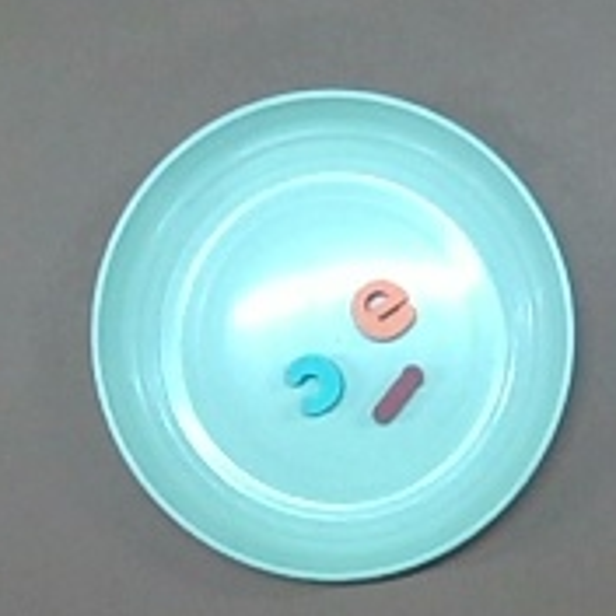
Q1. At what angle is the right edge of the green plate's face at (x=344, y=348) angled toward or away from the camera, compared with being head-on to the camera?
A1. Toward by 5°

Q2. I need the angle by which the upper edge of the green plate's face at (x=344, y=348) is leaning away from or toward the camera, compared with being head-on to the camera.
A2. Away by 4°

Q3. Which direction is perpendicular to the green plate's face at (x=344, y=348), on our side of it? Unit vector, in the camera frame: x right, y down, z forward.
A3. x=-0.12, y=-0.10, z=-0.99

